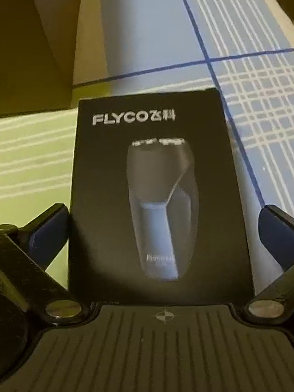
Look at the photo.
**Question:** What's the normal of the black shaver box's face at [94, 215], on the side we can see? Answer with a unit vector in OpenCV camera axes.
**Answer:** x=-0.07, y=-0.37, z=-0.93

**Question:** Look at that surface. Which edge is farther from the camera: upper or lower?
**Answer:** the upper edge

